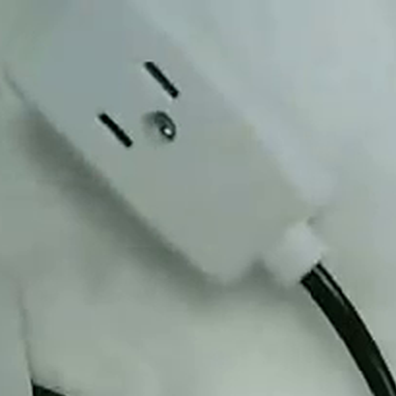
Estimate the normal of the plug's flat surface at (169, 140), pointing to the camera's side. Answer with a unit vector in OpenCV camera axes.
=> (-0.36, 0.10, -0.93)
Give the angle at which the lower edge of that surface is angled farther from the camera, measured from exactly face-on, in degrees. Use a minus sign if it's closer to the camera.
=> 3
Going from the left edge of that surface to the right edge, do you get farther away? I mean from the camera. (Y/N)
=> N
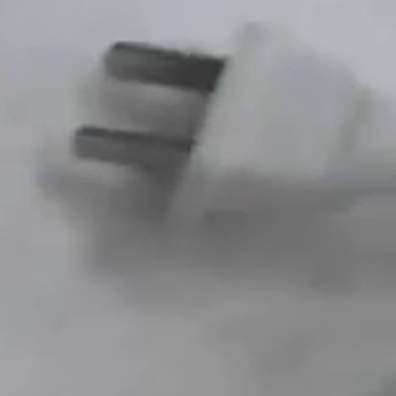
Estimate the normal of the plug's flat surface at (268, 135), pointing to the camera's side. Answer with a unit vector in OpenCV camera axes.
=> (0.37, -0.21, -0.90)
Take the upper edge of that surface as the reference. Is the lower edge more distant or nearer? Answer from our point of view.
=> nearer
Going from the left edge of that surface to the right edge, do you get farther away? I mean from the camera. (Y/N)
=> Y
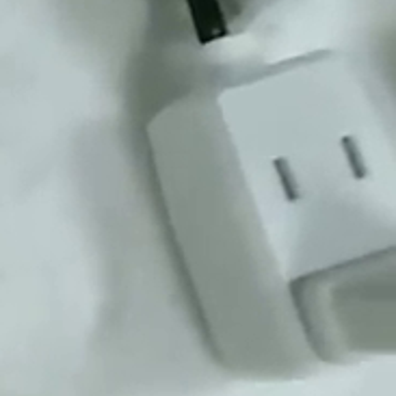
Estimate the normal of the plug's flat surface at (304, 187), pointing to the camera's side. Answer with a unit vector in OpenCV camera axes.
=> (0.49, -0.12, -0.86)
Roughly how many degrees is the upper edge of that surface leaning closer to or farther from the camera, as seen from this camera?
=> farther from the camera by 9°
